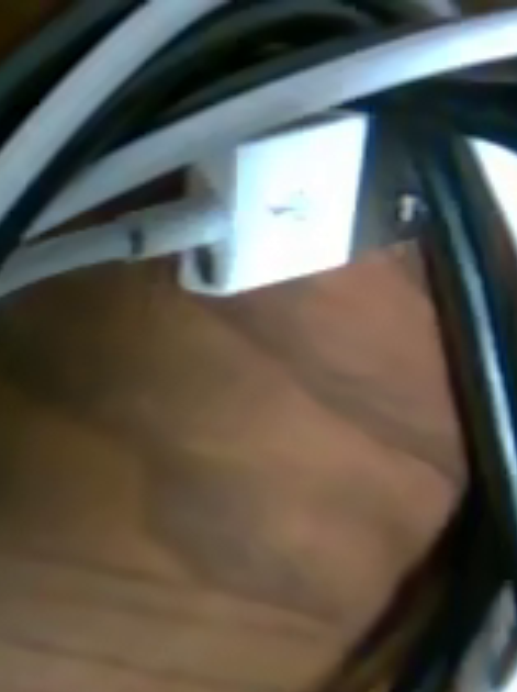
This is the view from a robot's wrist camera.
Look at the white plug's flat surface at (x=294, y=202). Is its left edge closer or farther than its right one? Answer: closer
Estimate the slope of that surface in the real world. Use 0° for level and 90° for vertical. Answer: 5°
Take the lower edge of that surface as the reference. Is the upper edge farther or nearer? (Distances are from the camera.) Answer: nearer
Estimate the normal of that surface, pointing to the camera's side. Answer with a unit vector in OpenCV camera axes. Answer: [0.68, 0.35, -0.65]
